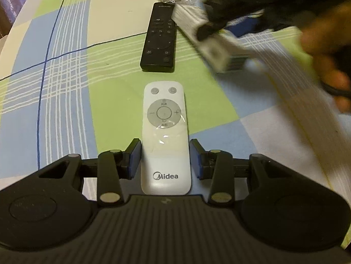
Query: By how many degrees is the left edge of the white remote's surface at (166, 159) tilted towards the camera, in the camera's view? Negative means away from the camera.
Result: 0
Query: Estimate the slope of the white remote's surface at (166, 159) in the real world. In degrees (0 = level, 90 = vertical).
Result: 2°.
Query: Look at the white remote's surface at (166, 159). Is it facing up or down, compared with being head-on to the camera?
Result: Up.
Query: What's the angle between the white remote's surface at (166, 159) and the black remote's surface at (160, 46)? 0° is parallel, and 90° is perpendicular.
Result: 1°.
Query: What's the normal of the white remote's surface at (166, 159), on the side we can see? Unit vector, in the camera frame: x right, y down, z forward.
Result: (0.05, -0.38, -0.92)
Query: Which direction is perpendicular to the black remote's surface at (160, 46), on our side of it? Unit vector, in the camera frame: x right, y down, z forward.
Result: (0.02, -0.38, -0.92)
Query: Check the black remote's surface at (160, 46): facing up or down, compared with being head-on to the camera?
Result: Up.
